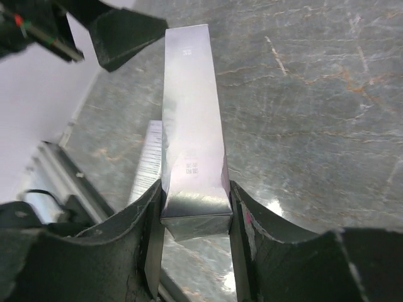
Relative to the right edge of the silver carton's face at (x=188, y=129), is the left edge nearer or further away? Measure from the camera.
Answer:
further away
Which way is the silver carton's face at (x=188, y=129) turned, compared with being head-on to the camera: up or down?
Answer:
up
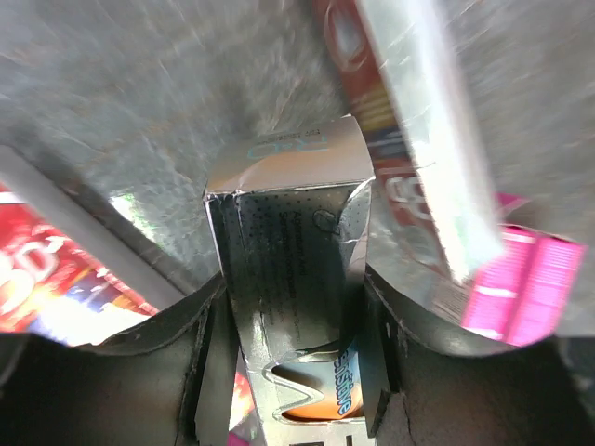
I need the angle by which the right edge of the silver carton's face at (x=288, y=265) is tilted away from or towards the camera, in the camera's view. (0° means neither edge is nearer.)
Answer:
1° away
